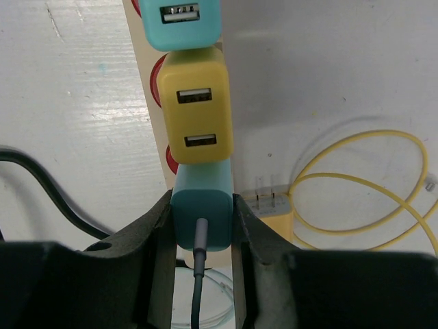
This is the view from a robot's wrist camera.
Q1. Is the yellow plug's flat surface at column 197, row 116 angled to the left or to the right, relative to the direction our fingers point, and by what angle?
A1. right by 3°

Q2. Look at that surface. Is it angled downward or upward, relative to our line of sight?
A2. down

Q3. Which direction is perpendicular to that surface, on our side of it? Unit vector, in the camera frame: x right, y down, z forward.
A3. x=0.04, y=0.59, z=-0.81

